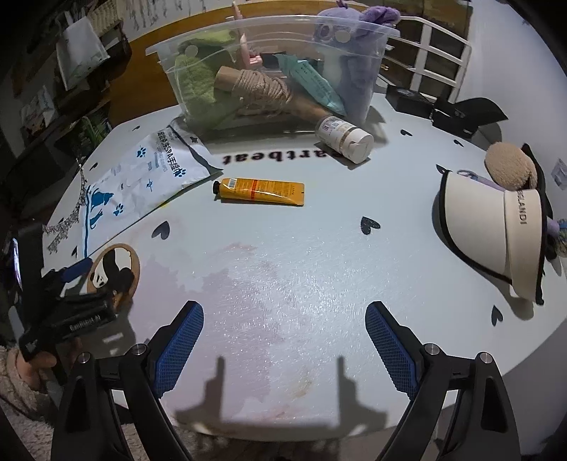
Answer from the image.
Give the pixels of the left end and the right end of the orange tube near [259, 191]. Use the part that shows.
[213, 188] and [305, 195]
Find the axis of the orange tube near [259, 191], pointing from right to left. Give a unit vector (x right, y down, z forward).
[-1.00, -0.08, -0.04]
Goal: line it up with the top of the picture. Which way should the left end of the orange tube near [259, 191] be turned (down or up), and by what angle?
Turn it 4 degrees down
